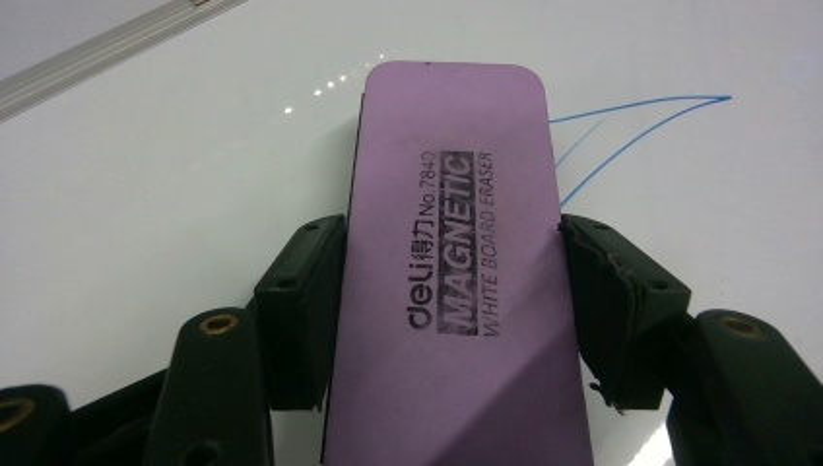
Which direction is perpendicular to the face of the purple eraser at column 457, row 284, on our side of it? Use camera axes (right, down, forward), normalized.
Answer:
[0.01, -0.41, -0.91]
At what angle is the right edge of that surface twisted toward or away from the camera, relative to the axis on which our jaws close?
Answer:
1° away.
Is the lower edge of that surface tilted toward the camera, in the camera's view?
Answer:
Yes.
